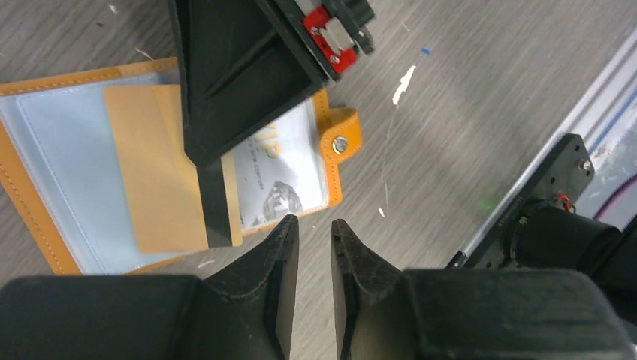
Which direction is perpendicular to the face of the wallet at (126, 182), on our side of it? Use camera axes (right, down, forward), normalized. x=0.30, y=0.31, z=-0.90
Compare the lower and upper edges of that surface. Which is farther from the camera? the lower edge
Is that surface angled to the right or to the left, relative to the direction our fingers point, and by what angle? 20° to the right
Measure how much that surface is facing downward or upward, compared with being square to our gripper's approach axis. 31° upward
